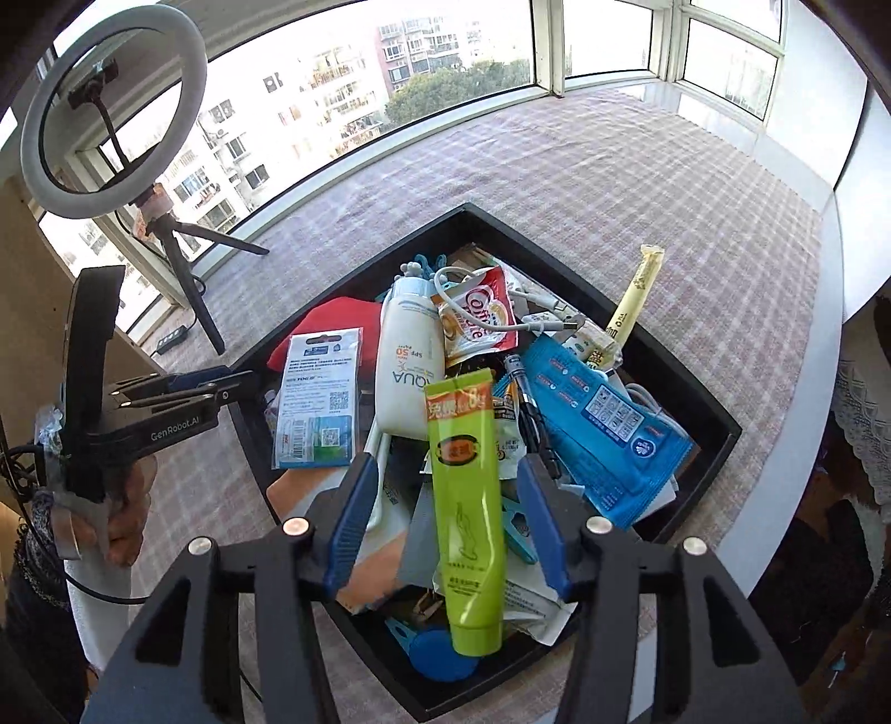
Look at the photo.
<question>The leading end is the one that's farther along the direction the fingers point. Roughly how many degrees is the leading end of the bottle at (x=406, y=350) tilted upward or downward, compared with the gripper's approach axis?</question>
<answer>upward by 35°</answer>
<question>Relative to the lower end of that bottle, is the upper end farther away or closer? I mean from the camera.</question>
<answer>farther away</answer>
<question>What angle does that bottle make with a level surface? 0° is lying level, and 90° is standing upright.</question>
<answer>14°</answer>
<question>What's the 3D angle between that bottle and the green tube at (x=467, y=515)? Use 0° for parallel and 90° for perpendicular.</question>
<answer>15°</answer>
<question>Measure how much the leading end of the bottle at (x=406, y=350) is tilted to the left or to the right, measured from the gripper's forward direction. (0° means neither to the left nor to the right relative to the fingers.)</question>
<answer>to the left by 2°</answer>
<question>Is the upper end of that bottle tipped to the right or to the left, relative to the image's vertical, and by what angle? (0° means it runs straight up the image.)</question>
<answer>to the right by 4°</answer>
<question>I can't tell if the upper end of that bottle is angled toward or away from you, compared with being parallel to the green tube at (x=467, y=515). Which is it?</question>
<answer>away from me</answer>
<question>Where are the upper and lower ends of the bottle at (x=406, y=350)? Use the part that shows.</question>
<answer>(x=414, y=262) and (x=401, y=438)</answer>
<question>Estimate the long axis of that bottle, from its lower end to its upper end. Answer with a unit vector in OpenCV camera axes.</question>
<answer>(-0.02, -0.74, 0.67)</answer>
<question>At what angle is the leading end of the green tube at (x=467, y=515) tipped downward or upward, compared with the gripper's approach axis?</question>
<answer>upward by 49°</answer>
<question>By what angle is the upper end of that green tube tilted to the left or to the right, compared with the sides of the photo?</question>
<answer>to the left by 6°</answer>
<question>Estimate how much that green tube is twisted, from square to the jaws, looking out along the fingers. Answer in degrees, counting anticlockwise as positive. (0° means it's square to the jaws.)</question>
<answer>7</answer>
